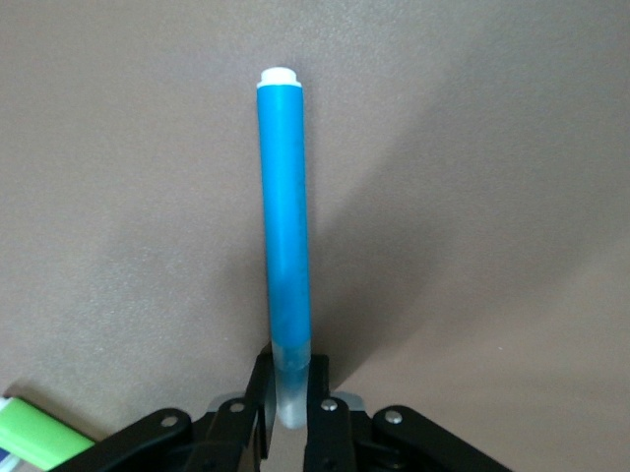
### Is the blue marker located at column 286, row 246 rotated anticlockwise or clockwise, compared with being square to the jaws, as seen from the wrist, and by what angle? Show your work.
Ends: lower column 294, row 428; upper column 279, row 67
Axis, upper to lower (right, down, forward): (0.02, 0.97, 0.23)
Fingers: (0.00, -0.11, 0.99)
Result: 1 degree anticlockwise

